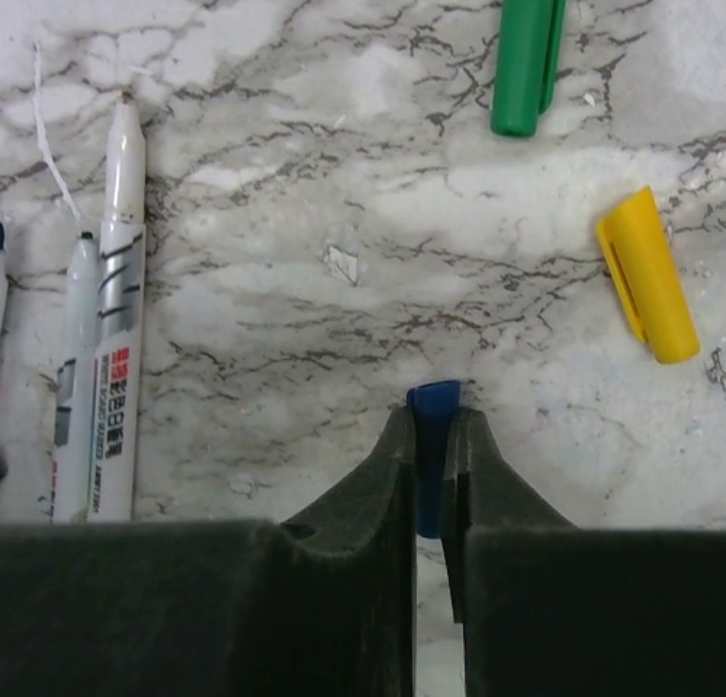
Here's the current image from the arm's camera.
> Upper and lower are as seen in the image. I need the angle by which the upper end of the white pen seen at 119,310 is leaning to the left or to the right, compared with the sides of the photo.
to the right by 2°
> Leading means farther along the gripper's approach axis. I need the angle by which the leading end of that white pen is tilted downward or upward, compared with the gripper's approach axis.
upward by 50°
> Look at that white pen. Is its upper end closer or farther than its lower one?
closer
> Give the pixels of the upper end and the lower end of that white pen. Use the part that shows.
128,94 and 112,521
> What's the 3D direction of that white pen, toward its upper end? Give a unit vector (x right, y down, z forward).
x=0.11, y=-0.98, z=-0.19
